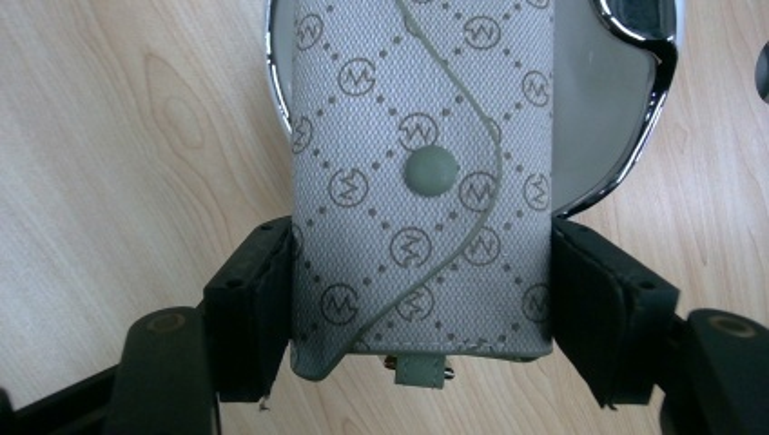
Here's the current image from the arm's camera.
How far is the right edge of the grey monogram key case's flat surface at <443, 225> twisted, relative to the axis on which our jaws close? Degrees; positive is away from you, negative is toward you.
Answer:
3
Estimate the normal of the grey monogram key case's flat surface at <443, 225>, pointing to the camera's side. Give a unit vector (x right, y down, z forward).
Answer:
(0.06, 0.00, -1.00)
